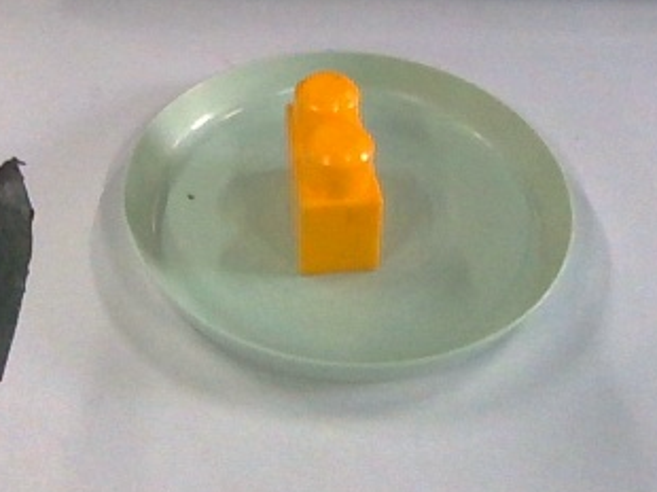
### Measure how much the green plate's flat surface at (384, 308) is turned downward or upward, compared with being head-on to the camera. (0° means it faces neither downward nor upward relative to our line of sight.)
up by 38 deg

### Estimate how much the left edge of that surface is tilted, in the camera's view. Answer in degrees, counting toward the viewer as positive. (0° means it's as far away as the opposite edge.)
6

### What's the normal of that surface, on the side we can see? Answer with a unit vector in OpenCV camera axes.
[0.04, -0.66, -0.75]

